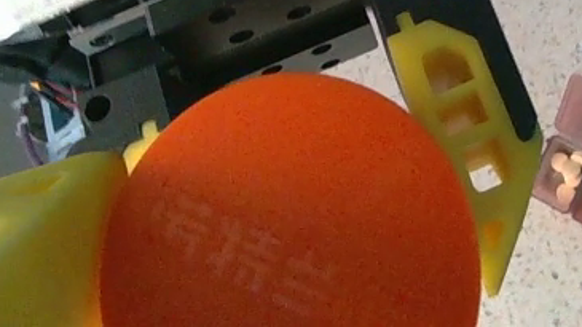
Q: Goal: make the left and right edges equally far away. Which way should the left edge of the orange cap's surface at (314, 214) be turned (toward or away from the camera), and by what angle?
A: turn it toward the camera by 2°
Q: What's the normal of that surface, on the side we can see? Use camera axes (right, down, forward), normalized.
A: (-0.08, -0.06, -1.00)
